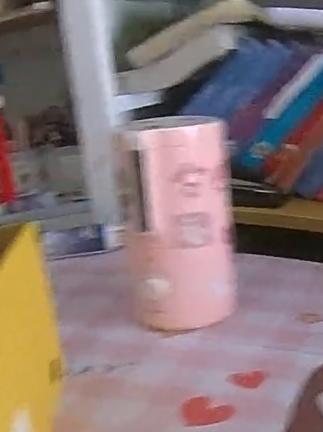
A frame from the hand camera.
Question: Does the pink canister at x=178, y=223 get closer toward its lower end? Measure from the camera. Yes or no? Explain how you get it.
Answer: Ends: lower x=187, y=330; upper x=169, y=117
Axis, upper to lower (right, down, forward): [0.09, 0.96, 0.26]
Result: no

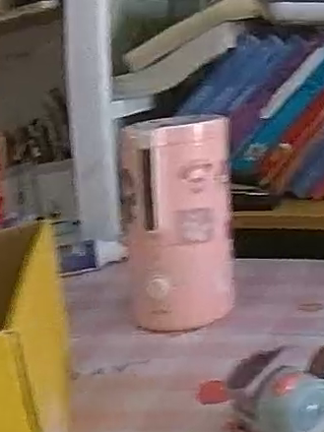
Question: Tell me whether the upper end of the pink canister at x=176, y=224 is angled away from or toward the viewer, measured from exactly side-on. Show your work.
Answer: Ends: upper x=172, y=118; lower x=184, y=330
Axis, lower to upper (right, down, forward): [-0.10, -0.97, -0.22]
Result: toward the viewer

